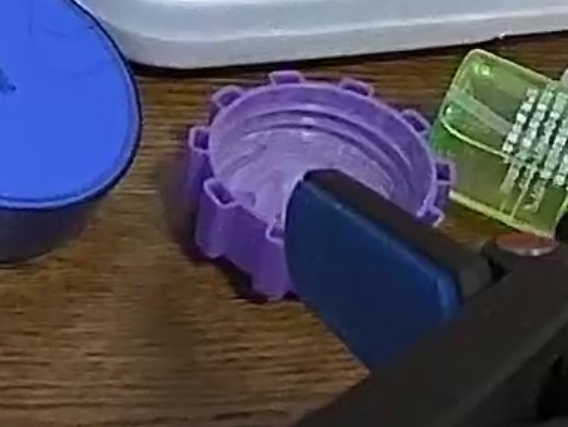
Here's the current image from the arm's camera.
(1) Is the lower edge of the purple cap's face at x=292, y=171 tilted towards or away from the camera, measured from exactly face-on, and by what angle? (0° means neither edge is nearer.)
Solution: towards by 45 degrees
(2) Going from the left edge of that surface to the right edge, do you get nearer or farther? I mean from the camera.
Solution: farther
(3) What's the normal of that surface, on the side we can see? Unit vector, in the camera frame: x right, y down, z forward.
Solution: (0.20, -0.67, -0.72)
